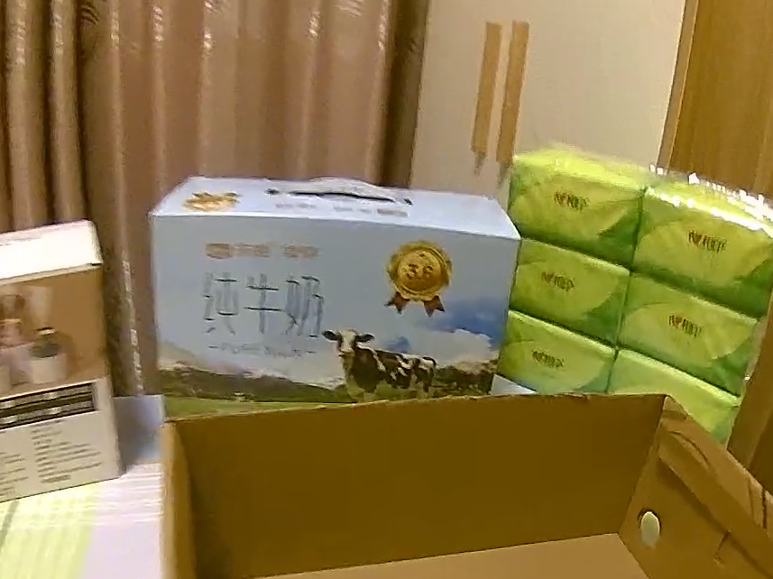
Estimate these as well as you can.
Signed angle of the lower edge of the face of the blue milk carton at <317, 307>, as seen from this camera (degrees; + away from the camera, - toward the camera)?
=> 21
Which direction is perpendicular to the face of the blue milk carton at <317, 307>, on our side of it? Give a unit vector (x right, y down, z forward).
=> x=0.03, y=0.33, z=-0.94
